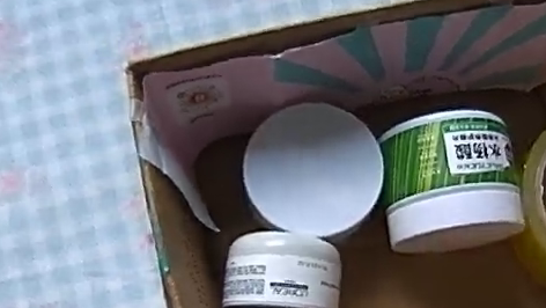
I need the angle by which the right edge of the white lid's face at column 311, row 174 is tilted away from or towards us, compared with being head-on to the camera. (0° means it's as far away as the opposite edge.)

3 degrees away from us.

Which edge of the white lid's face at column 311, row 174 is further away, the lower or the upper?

The upper edge.

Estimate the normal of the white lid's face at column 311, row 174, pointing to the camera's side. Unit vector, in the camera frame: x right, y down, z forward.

[0.00, -0.32, -0.95]

